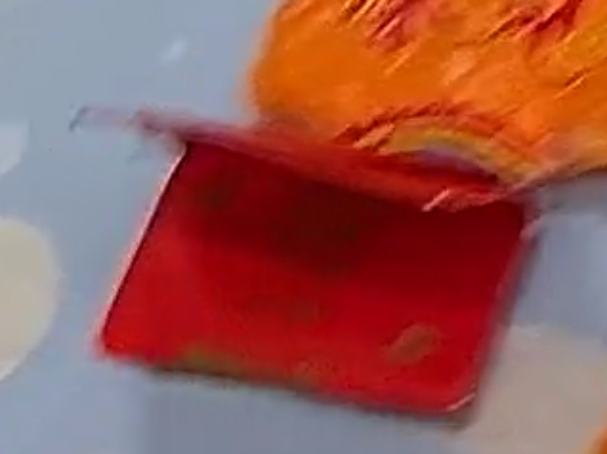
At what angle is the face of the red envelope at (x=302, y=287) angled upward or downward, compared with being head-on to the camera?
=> Up by 32 deg
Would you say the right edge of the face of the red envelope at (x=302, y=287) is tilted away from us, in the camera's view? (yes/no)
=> No
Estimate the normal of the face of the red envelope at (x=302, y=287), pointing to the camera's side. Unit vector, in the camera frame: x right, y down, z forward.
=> (-0.38, -0.53, -0.76)
